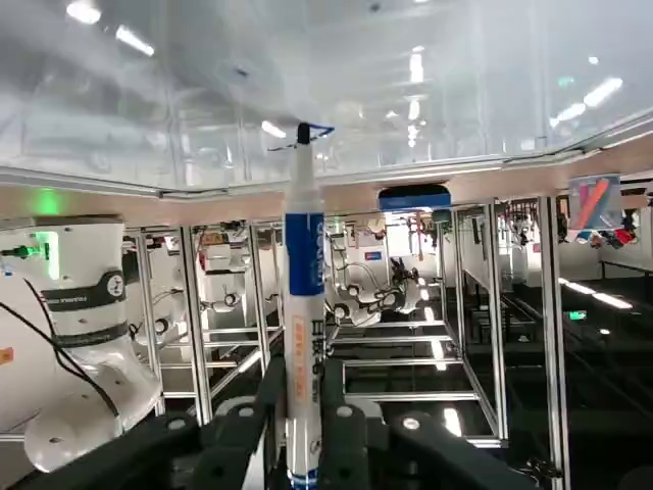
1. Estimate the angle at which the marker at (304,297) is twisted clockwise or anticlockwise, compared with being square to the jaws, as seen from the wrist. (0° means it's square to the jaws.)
clockwise by 1°
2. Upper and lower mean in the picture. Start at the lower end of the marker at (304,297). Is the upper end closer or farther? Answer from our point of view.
closer
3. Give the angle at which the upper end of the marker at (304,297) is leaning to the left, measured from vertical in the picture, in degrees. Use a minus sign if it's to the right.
0
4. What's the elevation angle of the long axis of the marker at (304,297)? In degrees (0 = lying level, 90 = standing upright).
83°
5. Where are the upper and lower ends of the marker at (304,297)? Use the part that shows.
(304,123) and (303,488)
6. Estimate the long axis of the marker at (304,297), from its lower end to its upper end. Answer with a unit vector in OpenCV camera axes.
[0.01, -0.99, -0.12]
